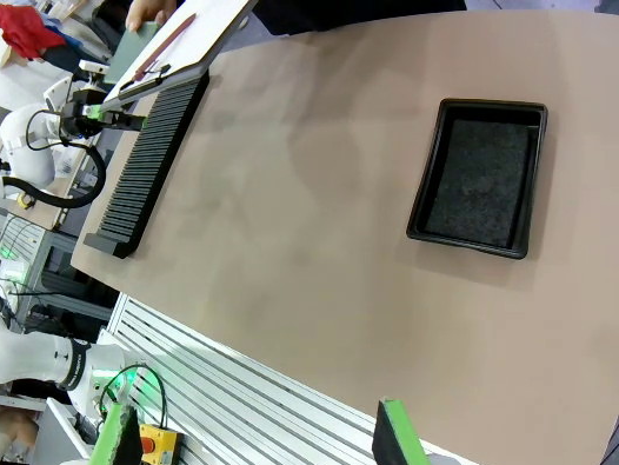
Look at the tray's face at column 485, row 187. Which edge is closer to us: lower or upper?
lower
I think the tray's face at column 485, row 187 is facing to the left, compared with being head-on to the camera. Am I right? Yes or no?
yes
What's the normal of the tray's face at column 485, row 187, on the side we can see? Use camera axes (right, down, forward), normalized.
(-0.54, -0.37, -0.76)
